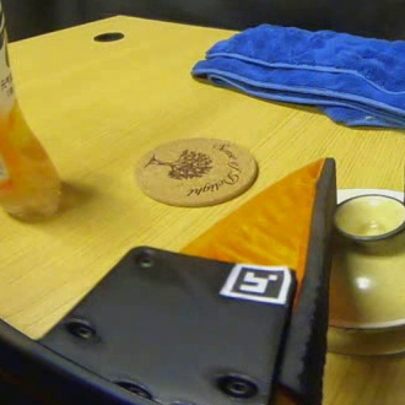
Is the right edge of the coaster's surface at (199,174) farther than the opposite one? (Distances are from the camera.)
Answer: no
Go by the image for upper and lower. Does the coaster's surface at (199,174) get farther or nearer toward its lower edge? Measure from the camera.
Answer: nearer
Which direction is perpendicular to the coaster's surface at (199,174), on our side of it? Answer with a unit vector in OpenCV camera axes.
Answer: (-0.18, -0.72, -0.67)
